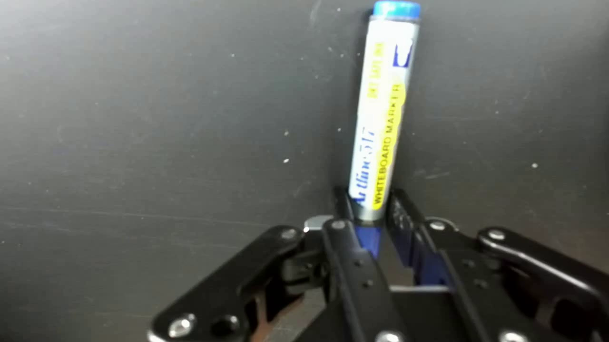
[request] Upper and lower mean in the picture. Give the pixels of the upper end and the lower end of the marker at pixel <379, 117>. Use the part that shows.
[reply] <395, 0> and <365, 221>
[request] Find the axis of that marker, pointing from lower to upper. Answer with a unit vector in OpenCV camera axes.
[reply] [0.05, -0.92, -0.38]
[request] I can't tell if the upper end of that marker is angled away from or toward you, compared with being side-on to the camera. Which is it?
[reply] toward me
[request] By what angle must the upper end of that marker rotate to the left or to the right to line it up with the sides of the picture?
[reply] turn it to the left by 8°
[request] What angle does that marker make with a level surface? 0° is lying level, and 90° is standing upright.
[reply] 1°
